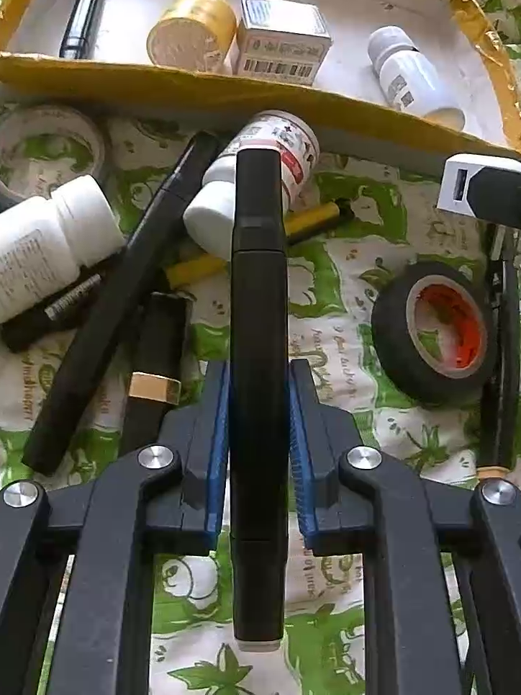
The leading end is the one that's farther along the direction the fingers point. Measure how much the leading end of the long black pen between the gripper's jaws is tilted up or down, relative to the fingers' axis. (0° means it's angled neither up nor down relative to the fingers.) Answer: up by 56°
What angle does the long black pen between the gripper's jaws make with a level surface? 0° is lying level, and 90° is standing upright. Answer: 7°
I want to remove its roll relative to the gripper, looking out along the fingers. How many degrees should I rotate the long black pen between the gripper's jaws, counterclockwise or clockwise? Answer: 0°
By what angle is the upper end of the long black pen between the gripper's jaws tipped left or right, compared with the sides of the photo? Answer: 0°
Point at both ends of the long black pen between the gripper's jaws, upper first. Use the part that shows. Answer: (258, 145) and (258, 648)
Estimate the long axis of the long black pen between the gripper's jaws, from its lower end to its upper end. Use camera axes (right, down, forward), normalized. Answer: (0.00, -0.99, 0.12)
